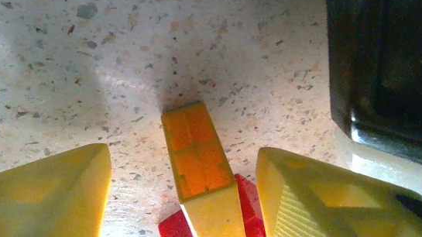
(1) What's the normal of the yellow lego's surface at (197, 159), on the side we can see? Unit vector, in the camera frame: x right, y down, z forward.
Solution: (-0.11, -0.61, -0.78)
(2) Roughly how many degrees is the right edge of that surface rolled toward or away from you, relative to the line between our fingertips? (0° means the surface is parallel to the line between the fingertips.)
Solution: 10 degrees toward
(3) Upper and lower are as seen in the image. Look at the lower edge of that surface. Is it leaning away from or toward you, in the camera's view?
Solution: toward
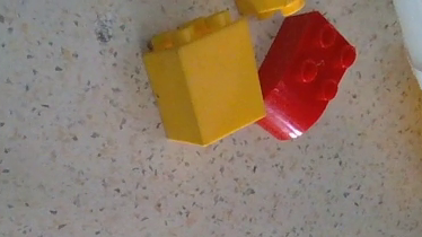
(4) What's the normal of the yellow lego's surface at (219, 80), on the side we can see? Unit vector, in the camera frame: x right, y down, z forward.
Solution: (0.53, 0.04, -0.85)
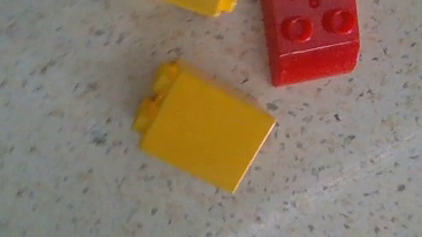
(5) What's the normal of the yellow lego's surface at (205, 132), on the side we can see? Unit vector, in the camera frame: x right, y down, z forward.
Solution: (0.07, 0.25, -0.97)
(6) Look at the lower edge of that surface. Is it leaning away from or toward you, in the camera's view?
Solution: away
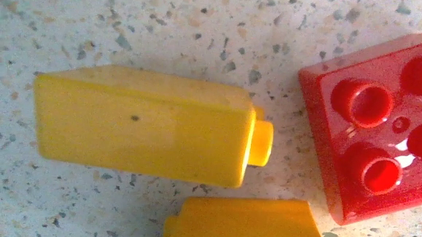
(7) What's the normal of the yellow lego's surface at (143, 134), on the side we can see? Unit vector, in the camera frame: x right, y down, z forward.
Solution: (-0.07, 0.25, -0.97)
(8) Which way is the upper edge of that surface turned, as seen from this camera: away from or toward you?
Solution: toward
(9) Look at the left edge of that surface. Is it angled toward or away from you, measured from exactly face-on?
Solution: away
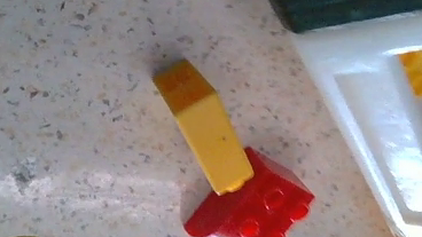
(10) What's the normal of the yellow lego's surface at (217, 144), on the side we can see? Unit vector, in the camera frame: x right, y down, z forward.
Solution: (0.34, 0.45, -0.83)
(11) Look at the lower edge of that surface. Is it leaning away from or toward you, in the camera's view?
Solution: away
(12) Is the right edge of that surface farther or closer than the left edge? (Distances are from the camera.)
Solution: farther
